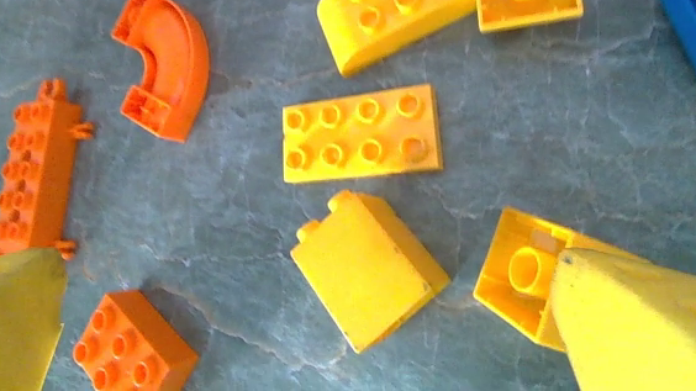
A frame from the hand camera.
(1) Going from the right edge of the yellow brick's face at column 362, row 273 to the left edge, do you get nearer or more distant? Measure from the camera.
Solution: more distant
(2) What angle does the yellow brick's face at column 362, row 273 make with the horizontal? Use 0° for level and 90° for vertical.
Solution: 1°
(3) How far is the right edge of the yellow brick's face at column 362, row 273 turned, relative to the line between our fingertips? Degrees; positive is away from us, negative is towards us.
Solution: -27
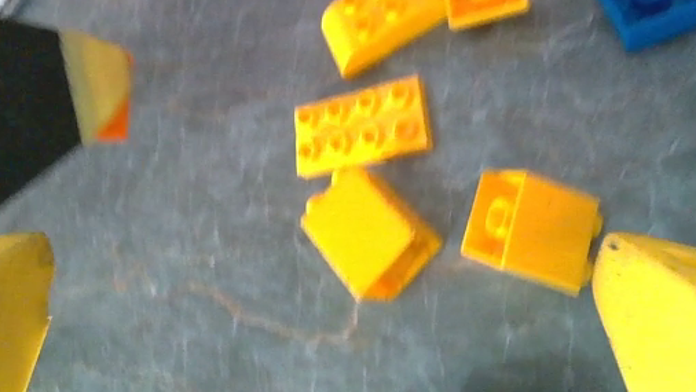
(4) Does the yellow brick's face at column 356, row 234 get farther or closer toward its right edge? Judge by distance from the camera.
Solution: closer
